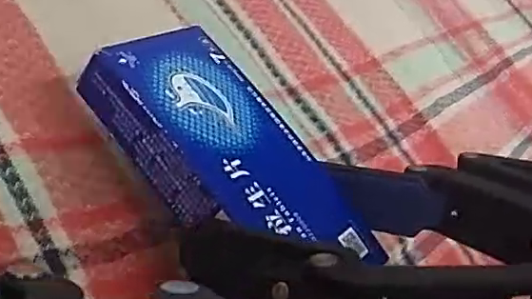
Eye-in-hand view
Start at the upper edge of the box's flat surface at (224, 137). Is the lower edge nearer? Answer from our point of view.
Yes
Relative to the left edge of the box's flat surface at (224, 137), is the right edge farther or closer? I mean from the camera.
Farther
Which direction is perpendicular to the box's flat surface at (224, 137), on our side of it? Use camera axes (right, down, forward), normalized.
x=0.50, y=-0.64, z=-0.59
